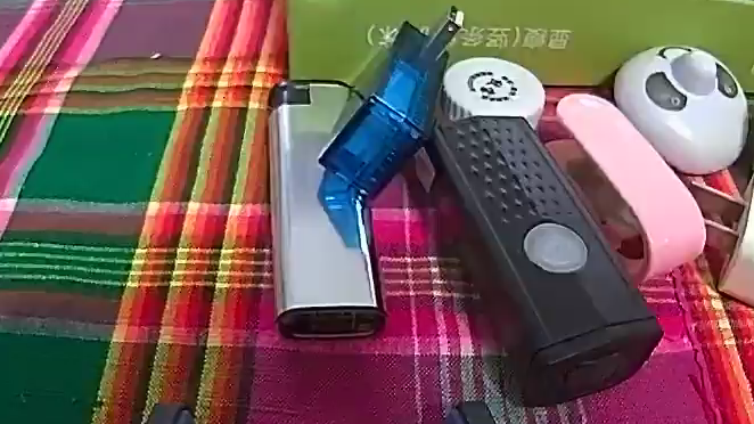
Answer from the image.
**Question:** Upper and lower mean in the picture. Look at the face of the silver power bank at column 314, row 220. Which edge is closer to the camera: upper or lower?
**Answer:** lower

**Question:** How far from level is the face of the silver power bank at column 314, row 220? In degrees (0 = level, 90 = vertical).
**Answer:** 2 deg

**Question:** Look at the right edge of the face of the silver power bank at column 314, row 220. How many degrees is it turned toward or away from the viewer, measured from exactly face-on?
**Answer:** 0 deg

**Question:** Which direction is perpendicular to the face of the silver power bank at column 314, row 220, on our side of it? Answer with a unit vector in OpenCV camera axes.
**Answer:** (0.06, -0.68, -0.73)

